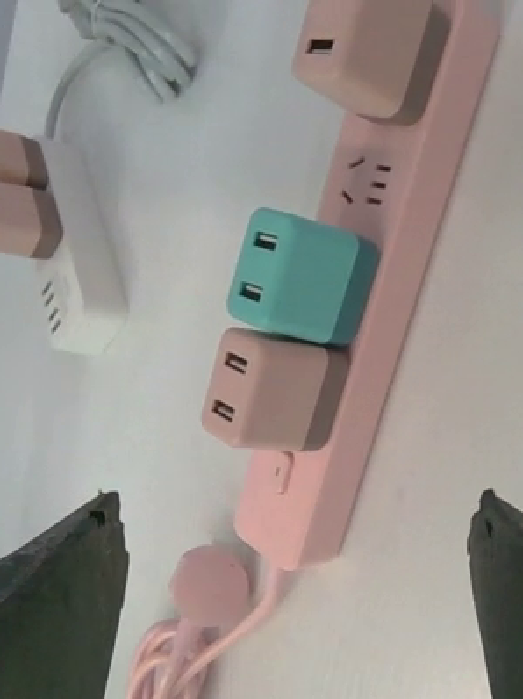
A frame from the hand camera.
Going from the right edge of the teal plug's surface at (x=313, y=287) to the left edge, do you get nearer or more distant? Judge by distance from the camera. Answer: nearer
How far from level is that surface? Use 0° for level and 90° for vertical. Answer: 87°
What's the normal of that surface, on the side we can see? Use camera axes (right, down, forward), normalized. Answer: (0.56, 0.24, -0.79)
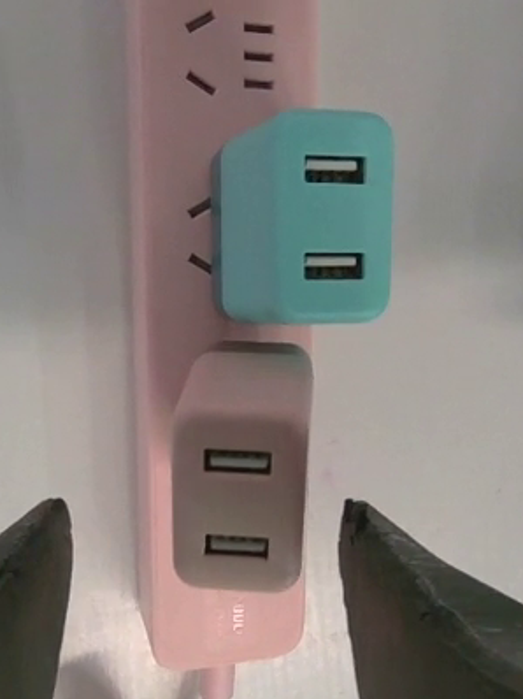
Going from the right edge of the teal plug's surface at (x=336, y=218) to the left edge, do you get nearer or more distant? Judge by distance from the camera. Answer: nearer
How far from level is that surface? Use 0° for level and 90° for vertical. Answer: 3°
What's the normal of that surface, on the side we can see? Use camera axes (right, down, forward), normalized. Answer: (0.30, 0.07, -0.95)
